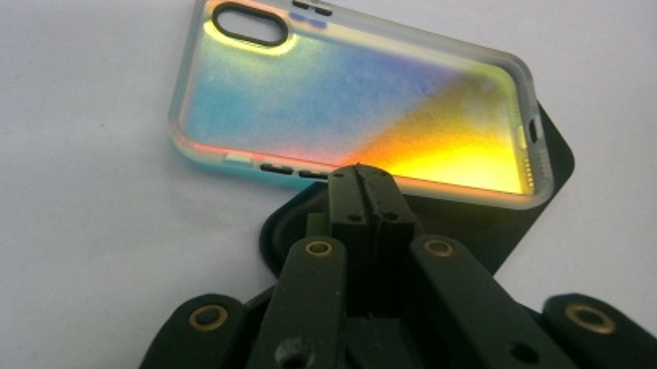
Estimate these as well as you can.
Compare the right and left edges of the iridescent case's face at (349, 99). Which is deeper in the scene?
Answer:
Right
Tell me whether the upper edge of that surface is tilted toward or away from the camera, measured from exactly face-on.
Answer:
Away
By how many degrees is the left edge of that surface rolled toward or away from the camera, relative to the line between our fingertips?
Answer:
18 deg toward
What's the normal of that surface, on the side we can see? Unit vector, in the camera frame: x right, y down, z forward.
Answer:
(0.32, -0.27, -0.91)
